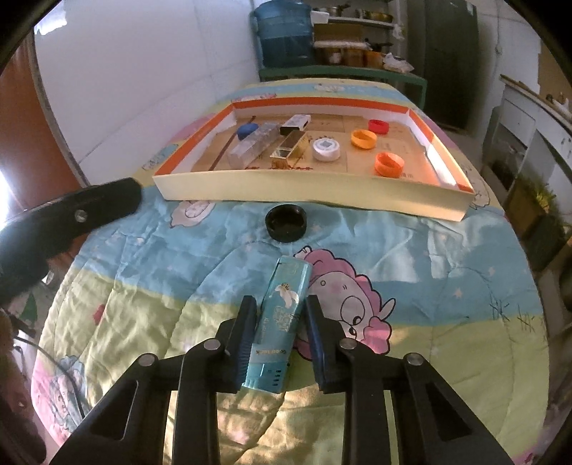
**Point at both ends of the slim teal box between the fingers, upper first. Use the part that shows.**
296,258 and 258,390

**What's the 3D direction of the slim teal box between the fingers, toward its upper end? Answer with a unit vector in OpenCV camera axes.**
[0.25, -0.77, 0.59]

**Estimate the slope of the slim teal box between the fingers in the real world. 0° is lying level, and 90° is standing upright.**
2°

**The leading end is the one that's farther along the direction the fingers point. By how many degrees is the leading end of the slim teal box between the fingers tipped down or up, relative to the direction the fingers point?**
Up by 41°

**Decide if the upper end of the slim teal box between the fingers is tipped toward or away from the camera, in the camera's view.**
Away

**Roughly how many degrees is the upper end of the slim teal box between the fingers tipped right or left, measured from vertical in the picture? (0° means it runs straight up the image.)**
Right by 16°

